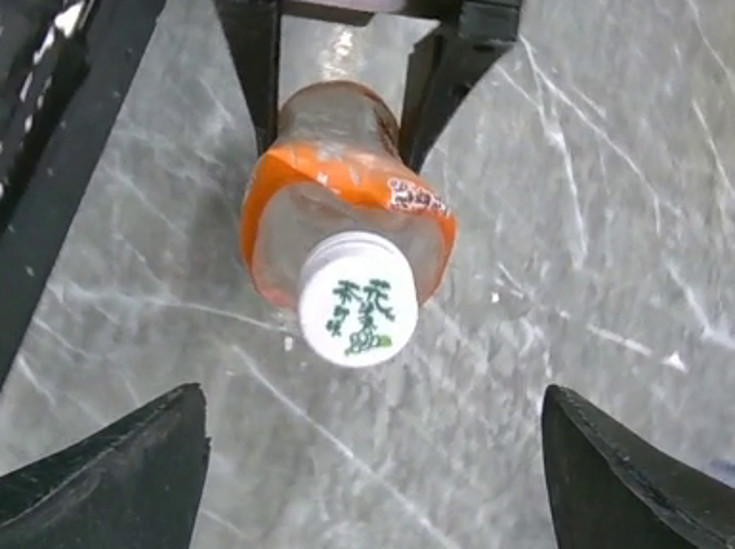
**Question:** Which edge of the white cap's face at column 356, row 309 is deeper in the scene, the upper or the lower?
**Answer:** Lower.

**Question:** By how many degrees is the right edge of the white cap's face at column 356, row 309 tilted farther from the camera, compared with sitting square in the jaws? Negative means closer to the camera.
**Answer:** 8

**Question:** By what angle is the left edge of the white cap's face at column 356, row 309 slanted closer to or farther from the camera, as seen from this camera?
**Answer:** 5 degrees closer.

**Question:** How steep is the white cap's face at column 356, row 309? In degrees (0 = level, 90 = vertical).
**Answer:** 26 degrees.

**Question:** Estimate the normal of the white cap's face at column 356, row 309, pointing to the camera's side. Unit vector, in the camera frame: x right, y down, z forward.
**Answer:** (0.10, 0.31, -0.95)

